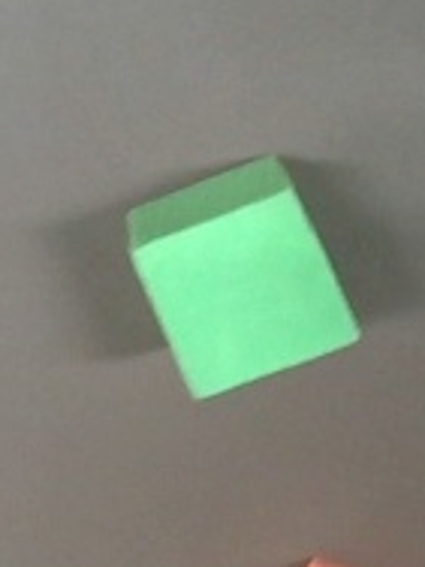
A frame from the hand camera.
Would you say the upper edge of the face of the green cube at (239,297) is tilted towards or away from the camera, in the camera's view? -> towards the camera
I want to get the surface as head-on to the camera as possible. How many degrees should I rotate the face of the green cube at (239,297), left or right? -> turn it left by 6 degrees
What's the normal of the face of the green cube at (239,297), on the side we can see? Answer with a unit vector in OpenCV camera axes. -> (0.07, 0.28, -0.96)
